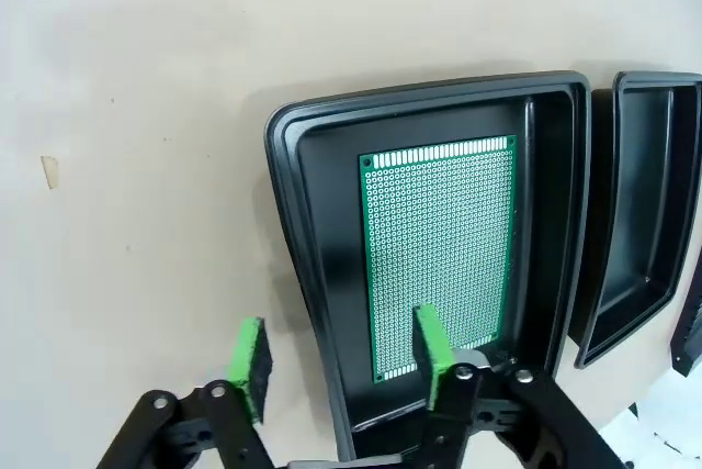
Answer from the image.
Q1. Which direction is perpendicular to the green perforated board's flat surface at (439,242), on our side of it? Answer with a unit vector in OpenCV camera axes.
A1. [0.34, 0.36, -0.87]

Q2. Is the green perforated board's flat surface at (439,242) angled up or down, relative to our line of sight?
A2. Down

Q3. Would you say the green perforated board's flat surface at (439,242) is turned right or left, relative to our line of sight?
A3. Right

